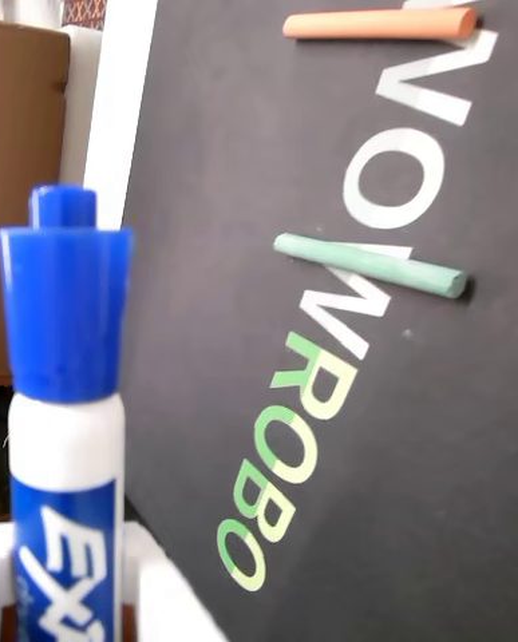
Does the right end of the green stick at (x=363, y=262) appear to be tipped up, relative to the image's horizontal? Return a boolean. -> False
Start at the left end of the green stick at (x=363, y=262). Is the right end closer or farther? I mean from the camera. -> Closer
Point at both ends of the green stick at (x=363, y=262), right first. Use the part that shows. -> (x=464, y=288) and (x=275, y=240)
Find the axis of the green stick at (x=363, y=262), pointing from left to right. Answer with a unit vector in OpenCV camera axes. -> (0.70, 0.34, -0.63)
